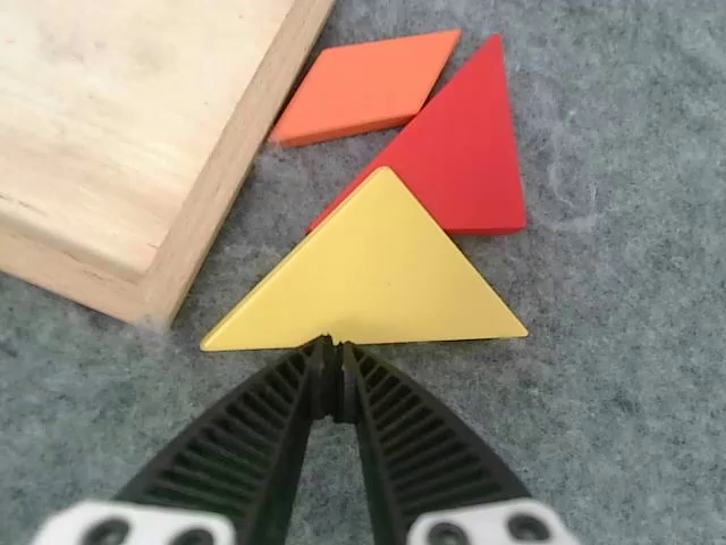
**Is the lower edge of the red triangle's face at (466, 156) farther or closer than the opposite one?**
closer

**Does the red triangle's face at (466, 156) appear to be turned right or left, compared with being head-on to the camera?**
right

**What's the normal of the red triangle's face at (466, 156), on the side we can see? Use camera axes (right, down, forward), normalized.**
x=0.25, y=-0.17, z=-0.95

